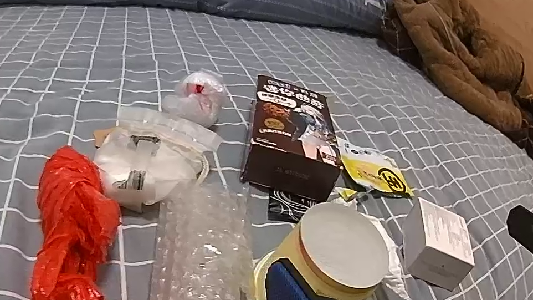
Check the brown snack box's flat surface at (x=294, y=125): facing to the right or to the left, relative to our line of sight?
right
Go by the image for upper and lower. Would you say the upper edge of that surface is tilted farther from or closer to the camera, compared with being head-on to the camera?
farther
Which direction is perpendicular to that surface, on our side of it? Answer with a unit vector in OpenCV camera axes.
(0.29, -0.78, -0.56)
